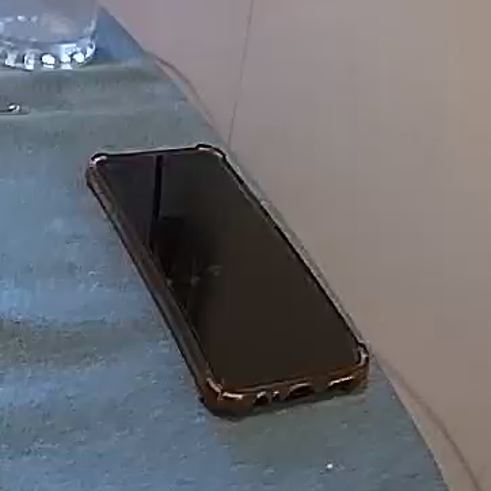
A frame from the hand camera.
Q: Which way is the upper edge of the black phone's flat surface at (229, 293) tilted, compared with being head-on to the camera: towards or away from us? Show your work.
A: Normal (right, down, forward): x=0.23, y=-0.79, z=-0.57
Result: Away.
